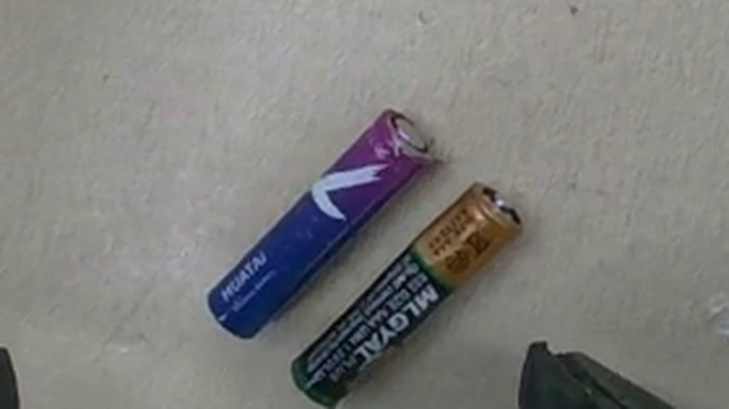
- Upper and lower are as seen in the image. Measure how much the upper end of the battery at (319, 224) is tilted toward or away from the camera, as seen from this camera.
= Toward the camera by 22°
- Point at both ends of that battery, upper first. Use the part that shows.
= (416, 124) and (222, 324)
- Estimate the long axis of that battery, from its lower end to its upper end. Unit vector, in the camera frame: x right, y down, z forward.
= (0.66, -0.67, -0.34)
